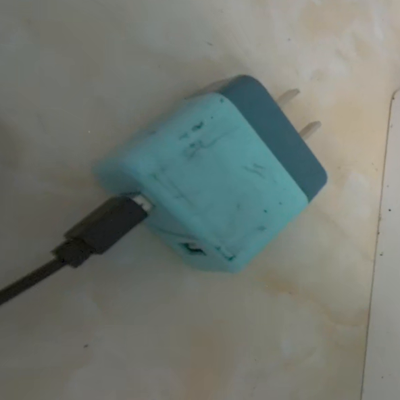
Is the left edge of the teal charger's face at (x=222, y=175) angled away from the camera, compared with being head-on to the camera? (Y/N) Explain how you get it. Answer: Normal (right, down, forward): x=0.41, y=-0.04, z=-0.91
Result: N
